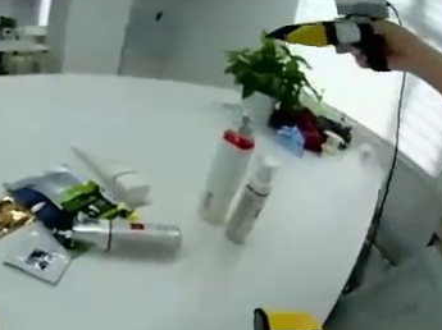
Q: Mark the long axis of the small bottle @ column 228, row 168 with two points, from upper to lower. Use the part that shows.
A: column 247, row 115 and column 207, row 220
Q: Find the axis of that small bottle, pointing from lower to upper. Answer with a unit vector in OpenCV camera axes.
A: x=0.34, y=-0.89, z=-0.30
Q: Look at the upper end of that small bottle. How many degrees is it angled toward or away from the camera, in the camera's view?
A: 19 deg toward the camera
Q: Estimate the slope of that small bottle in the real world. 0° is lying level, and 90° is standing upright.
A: 86 deg
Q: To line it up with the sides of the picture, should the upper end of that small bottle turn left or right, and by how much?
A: Turn it 21 deg left
